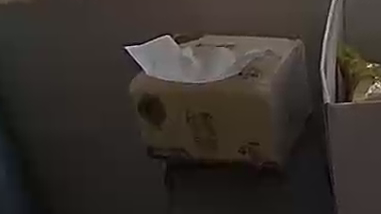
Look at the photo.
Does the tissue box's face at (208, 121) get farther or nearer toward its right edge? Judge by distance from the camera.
Nearer
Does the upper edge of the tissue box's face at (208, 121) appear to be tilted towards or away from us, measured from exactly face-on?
Towards
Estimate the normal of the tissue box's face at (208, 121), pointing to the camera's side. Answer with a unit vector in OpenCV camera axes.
(-0.40, 0.50, -0.77)
